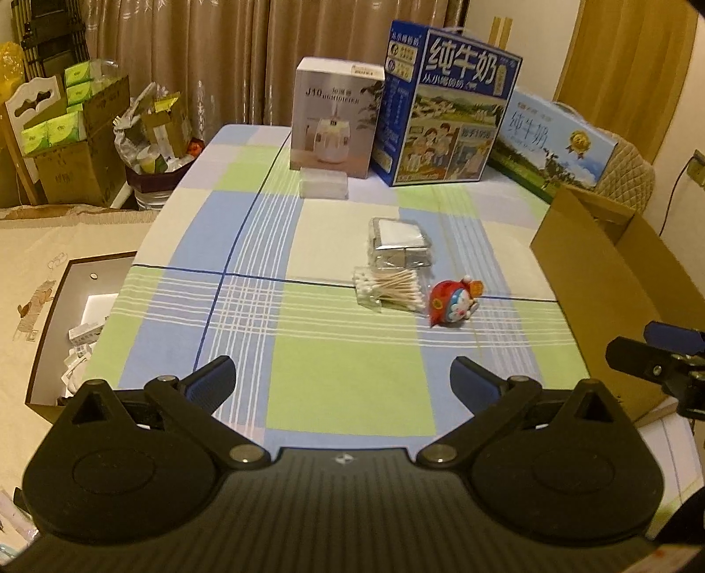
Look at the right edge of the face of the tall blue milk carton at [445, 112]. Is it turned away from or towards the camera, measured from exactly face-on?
Away.

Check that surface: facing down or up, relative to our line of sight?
Down.

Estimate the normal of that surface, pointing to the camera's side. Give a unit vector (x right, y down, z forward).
x=0.39, y=0.71, z=-0.58

